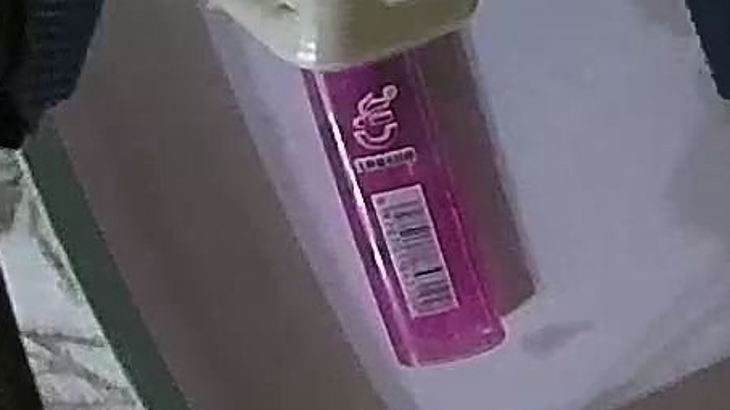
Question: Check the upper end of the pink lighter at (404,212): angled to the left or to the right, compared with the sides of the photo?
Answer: Left

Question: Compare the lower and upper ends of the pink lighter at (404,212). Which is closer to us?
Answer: Upper

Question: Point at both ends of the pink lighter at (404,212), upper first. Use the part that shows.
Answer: (352,60) and (460,360)

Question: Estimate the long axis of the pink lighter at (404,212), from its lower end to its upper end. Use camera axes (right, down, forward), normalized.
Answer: x=-0.29, y=-0.90, z=-0.34

